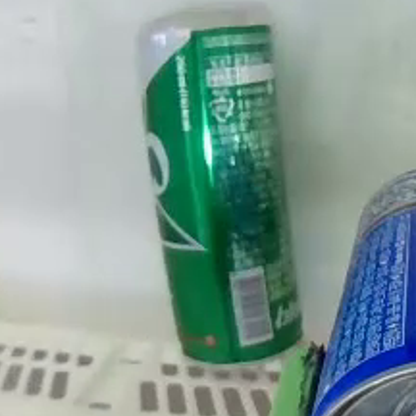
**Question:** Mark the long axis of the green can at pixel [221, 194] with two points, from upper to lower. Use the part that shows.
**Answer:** [206, 25] and [244, 363]

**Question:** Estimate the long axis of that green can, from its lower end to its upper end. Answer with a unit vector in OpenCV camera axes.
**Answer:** [-0.11, -0.96, -0.24]

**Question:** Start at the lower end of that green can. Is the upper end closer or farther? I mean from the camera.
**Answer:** Closer

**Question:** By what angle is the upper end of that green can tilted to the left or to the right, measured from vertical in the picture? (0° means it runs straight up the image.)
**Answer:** 7 degrees to the left

